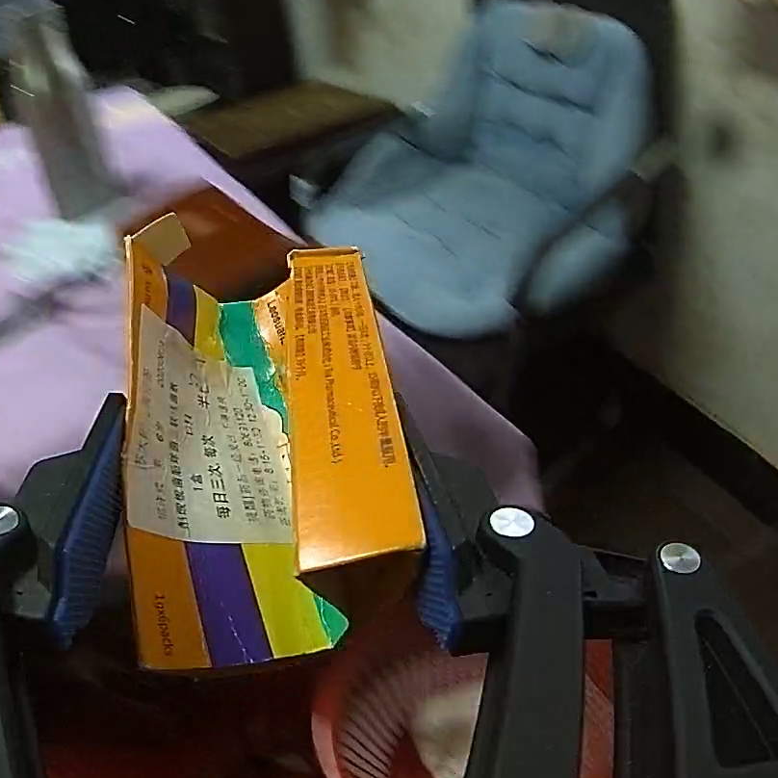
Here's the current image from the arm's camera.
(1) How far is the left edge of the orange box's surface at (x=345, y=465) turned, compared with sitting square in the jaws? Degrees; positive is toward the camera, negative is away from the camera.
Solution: -14
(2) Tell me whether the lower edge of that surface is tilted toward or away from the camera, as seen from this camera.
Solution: toward the camera
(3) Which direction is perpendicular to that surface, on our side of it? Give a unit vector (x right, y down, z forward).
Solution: (-0.10, -0.67, -0.74)
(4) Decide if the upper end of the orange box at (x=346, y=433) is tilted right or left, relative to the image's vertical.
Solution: left
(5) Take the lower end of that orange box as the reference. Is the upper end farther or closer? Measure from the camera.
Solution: farther
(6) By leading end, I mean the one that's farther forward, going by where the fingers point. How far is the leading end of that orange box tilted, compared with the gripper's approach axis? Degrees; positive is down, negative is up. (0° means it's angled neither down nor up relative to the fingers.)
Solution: -20
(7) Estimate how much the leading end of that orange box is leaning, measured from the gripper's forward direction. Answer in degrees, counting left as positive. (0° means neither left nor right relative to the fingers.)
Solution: 1
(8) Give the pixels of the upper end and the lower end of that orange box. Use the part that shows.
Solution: (x=316, y=247) and (x=371, y=618)
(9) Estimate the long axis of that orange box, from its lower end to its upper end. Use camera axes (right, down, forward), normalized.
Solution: (-0.18, -0.74, 0.65)
